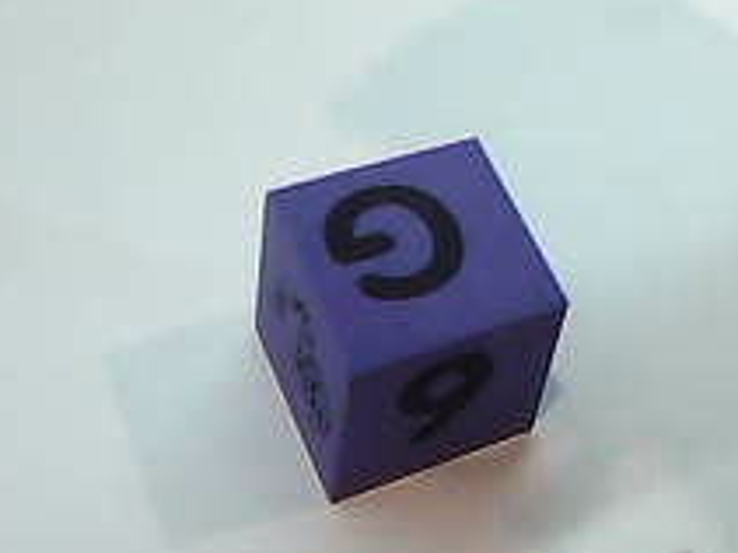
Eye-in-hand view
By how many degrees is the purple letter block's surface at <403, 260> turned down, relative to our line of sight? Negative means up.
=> -36
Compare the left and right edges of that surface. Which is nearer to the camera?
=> The left edge.
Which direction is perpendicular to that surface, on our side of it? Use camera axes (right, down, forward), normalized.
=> (0.11, -0.58, -0.81)
